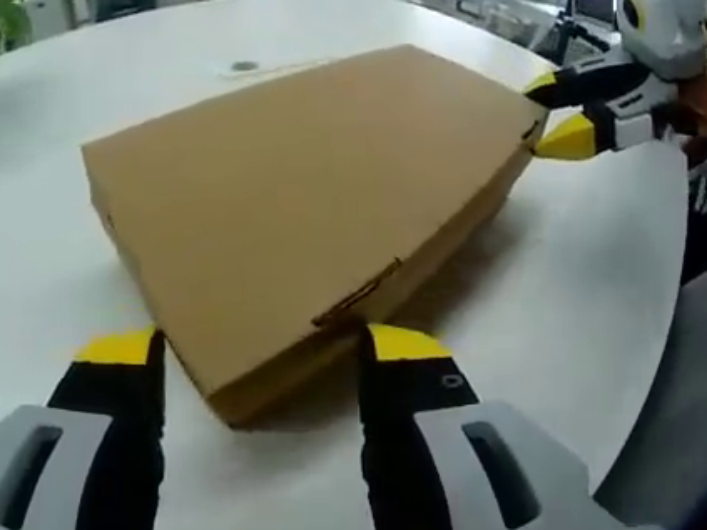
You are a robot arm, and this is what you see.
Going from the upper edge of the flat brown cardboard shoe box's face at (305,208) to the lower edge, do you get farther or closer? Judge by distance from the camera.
Closer
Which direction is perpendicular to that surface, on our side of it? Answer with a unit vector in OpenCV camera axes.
(0.17, -0.58, -0.80)
